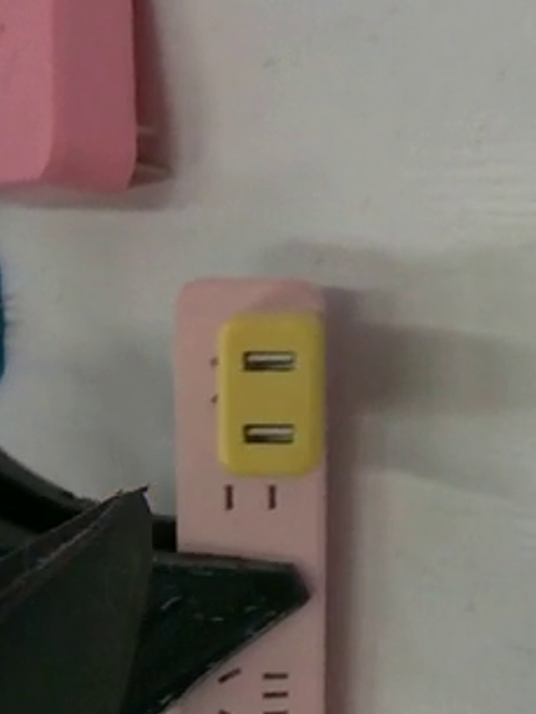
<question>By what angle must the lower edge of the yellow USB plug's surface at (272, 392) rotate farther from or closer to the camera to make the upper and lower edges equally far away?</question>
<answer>turn it closer to the camera by 6 deg</answer>
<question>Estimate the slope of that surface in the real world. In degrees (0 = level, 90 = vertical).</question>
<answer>42 deg</answer>
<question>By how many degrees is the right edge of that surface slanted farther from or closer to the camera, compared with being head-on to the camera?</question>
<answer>closer to the camera by 6 deg</answer>
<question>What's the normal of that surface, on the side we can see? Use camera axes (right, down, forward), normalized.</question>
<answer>(-0.11, 0.06, -0.99)</answer>
